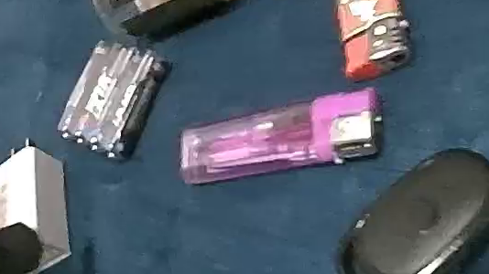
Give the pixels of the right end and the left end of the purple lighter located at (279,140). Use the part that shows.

(382,122) and (178,159)

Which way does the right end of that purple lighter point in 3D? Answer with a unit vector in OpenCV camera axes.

(0.81, -0.15, -0.56)

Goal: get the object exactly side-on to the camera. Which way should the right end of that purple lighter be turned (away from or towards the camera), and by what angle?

Turn it away from the camera by 32 deg

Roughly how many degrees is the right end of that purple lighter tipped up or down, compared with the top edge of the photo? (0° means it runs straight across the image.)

Up by 10 deg

